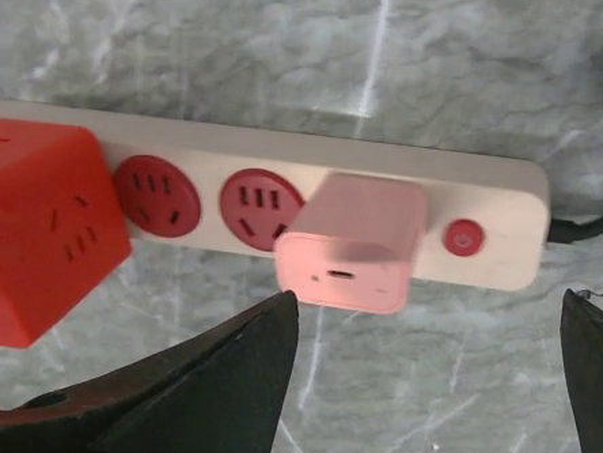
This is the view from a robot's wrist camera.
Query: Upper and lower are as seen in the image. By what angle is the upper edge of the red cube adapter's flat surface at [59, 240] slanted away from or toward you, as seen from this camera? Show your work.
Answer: Normal (right, down, forward): (0.94, 0.08, -0.34)
Result: 8° toward
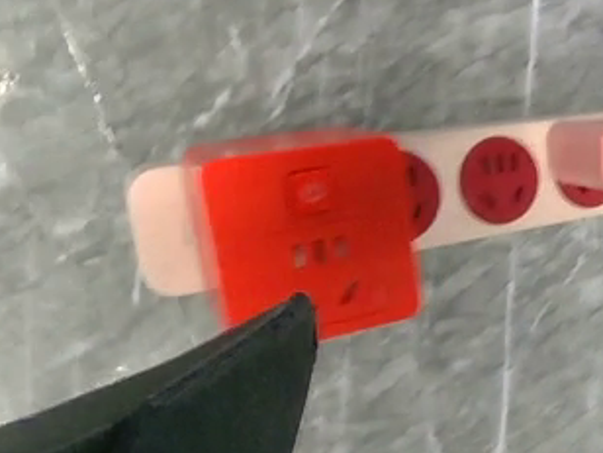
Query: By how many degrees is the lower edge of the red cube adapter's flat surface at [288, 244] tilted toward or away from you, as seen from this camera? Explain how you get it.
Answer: Normal (right, down, forward): (0.23, 0.12, -0.97)
Result: 9° away
